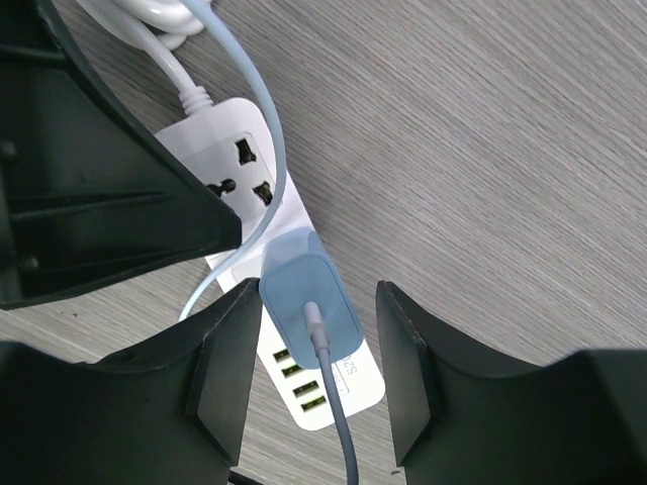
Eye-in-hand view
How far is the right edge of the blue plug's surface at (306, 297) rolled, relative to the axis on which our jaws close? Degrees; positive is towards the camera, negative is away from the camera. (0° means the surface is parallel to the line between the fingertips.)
-2
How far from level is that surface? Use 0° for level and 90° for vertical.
4°
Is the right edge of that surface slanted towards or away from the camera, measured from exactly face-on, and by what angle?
0°
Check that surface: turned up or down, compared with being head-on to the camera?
Down
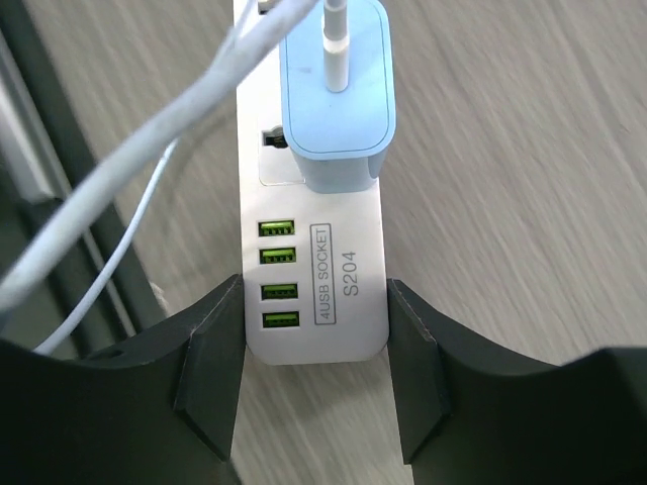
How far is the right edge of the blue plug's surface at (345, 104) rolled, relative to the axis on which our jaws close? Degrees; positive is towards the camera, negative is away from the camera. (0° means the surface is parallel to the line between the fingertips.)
3
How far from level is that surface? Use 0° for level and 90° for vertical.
10°
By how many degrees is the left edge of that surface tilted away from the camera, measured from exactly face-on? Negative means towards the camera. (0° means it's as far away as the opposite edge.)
0
